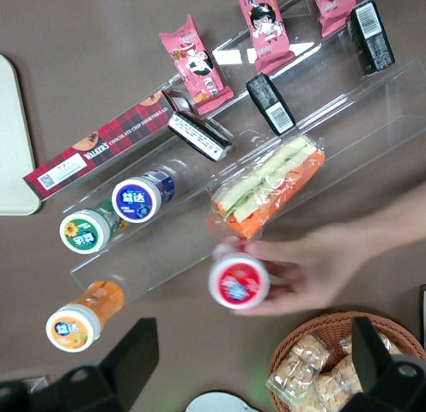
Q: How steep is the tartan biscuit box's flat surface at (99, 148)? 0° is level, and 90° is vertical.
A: 2°
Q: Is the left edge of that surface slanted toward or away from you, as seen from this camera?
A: away
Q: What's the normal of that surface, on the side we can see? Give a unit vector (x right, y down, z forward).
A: [-0.19, 0.29, -0.94]
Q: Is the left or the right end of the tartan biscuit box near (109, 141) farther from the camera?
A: left
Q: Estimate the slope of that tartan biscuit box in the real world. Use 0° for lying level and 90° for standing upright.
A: 0°
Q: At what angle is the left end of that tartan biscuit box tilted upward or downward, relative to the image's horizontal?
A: 33° down
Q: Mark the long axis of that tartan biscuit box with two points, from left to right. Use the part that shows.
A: (32, 192) and (177, 97)
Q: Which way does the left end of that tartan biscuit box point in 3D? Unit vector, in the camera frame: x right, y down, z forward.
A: [-0.82, 0.48, 0.32]
